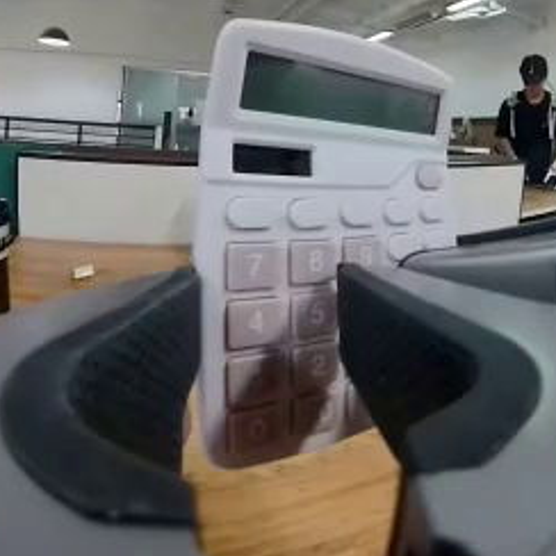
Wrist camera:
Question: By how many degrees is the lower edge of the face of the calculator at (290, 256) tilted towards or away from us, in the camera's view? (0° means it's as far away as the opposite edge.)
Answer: 7 degrees away

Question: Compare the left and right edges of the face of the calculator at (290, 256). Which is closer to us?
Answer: left

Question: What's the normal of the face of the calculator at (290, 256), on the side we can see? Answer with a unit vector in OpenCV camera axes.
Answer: (0.40, 0.17, -0.90)

